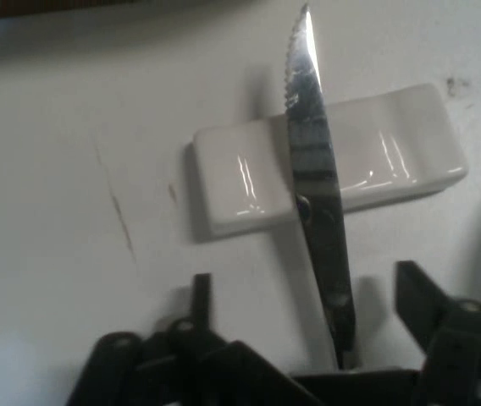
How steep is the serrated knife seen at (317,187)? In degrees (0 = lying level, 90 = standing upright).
12°

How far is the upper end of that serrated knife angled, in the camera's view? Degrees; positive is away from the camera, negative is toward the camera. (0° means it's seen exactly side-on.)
-2

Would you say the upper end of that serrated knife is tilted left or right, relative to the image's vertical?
left

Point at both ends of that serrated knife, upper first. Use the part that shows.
(289,8) and (347,367)

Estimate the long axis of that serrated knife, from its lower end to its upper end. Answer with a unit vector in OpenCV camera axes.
(-0.16, -0.99, -0.03)

